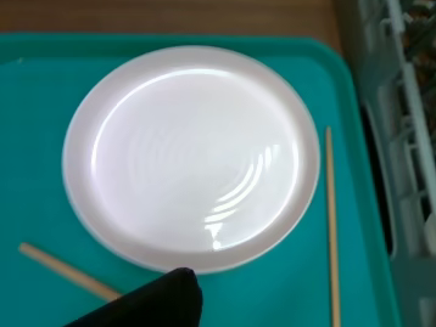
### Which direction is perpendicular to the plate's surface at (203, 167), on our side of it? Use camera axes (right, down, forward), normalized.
x=0.05, y=-0.20, z=-0.98

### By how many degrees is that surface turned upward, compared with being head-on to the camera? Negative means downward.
11

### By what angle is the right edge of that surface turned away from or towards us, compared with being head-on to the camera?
1 degree away

